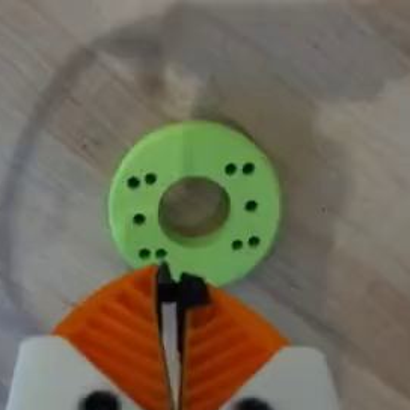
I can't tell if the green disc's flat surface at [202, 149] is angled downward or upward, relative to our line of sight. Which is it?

down

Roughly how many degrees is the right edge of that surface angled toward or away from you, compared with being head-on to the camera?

3° away

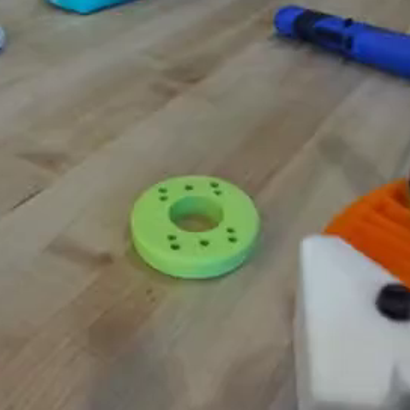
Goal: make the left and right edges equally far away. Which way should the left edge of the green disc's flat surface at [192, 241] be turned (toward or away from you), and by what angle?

turn it 1° away from me

